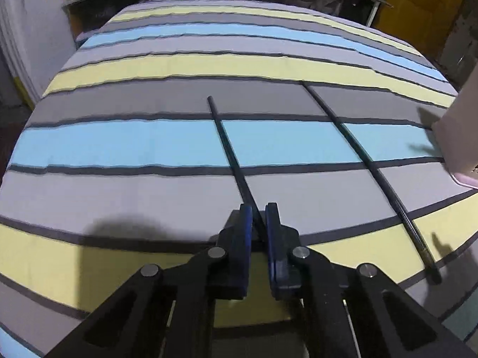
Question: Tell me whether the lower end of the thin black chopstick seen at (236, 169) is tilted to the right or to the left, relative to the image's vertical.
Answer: right

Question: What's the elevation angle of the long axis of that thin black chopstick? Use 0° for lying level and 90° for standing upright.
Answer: 1°

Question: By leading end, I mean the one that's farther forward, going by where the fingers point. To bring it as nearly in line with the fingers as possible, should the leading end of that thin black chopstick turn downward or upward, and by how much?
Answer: turn it down by 42°

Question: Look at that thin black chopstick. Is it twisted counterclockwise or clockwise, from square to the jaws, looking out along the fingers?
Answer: CCW

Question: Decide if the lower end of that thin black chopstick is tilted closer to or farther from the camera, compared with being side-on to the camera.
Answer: closer

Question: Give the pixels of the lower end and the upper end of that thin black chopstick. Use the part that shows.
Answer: (267, 242) and (208, 96)

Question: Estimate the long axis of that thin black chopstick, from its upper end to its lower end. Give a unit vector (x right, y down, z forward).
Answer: x=0.34, y=0.84, z=-0.43

